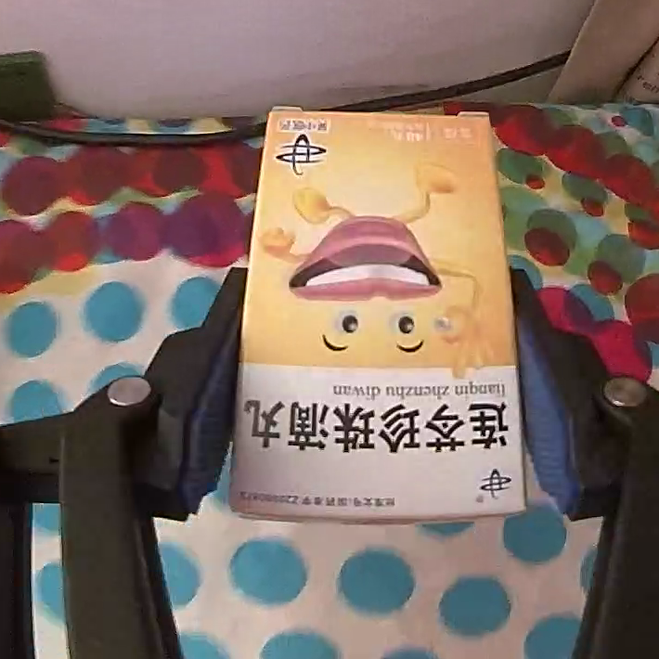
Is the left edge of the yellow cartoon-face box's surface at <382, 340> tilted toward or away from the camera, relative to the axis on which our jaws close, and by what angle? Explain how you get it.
Normal (right, down, forward): [0.01, -0.26, -0.97]
Line between the fingertips: [1.00, 0.02, -0.06]
Result: Toward the camera by 4 deg
